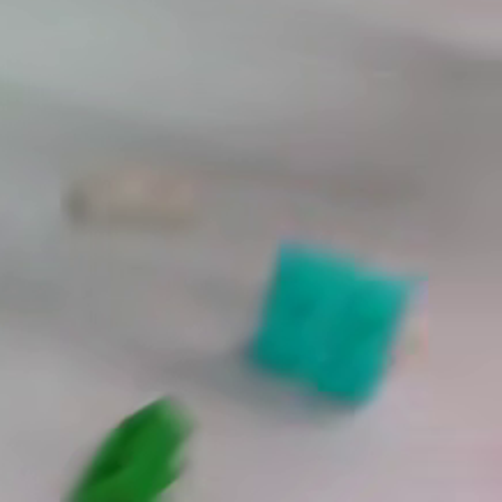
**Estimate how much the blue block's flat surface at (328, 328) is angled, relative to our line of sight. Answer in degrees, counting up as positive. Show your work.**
Normal (right, down, forward): (-0.20, 0.39, -0.90)
Result: -26

